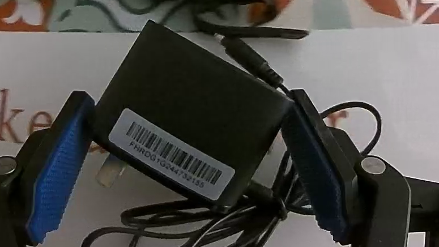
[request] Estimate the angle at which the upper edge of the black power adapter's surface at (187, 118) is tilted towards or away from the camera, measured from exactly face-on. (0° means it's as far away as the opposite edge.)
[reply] 1° towards
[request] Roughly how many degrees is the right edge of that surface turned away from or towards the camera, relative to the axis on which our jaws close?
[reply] 5° towards
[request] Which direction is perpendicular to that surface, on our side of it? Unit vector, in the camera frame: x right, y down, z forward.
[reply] (0.01, 0.04, -1.00)
